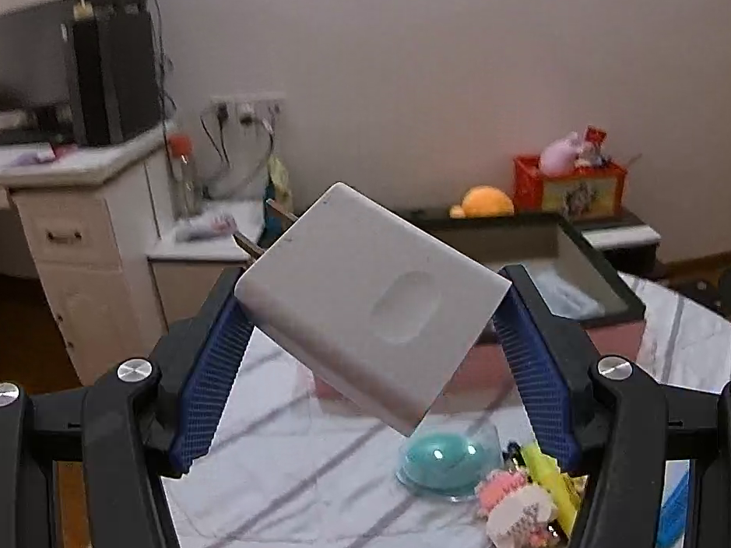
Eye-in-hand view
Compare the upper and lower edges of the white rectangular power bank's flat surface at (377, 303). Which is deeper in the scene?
Upper
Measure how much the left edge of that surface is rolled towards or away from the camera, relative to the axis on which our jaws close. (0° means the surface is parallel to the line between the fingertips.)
Away by 3°
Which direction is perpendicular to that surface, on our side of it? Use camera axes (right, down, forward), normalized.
x=-0.03, y=-0.42, z=-0.91
